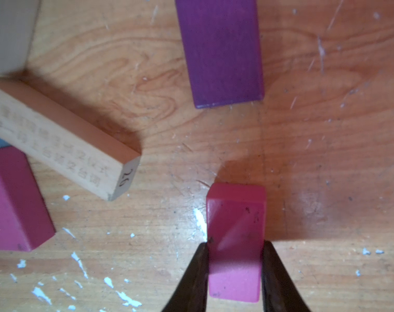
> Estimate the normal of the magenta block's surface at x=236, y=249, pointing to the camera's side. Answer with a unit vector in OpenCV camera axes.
(-0.33, 0.26, -0.91)
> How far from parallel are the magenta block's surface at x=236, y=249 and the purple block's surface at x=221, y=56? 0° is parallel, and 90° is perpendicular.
1°.
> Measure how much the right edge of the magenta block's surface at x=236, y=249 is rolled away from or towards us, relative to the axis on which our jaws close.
Towards by 7°.
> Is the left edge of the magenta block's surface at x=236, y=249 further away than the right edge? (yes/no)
Yes.
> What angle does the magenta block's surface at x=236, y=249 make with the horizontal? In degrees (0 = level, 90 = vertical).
3°.
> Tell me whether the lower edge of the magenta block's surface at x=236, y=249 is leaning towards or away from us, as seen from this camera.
Away.
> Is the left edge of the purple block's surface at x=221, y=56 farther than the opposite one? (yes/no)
Yes.
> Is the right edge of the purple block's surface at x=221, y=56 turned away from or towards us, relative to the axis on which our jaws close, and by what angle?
Towards by 7°.
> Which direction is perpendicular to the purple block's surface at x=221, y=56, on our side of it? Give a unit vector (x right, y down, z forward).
(-0.34, 0.28, -0.90)
